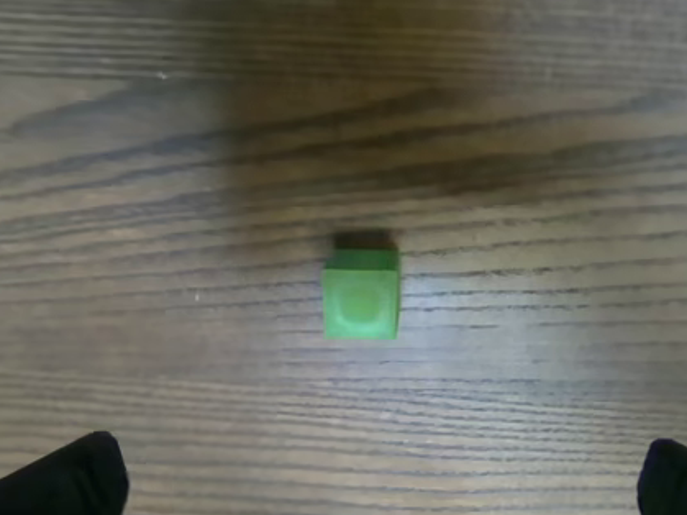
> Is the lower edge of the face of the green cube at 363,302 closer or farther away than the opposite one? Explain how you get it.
Normal (right, down, forward): (-0.15, 0.23, -0.96)
Result: farther away
